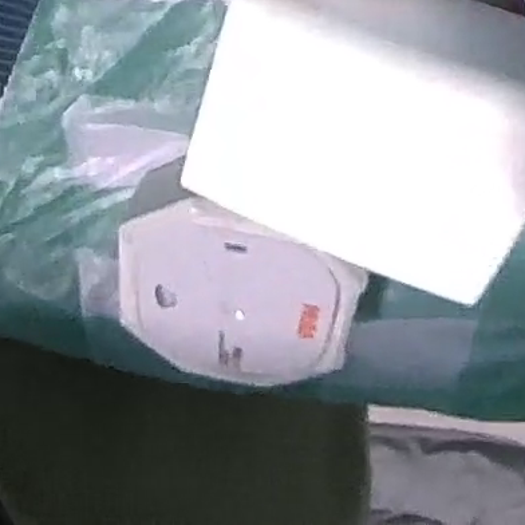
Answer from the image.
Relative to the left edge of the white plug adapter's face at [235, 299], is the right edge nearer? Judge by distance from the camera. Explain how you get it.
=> Normal (right, down, forward): (-0.20, 0.73, -0.66)
Result: Yes.
